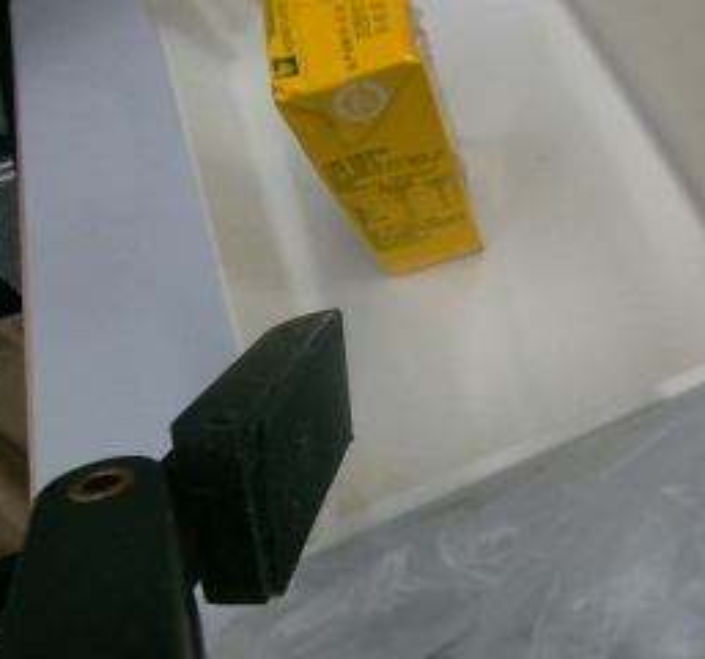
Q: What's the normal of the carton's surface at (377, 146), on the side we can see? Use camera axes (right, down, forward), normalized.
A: [0.13, 0.88, -0.45]
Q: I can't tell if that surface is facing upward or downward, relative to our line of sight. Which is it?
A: down
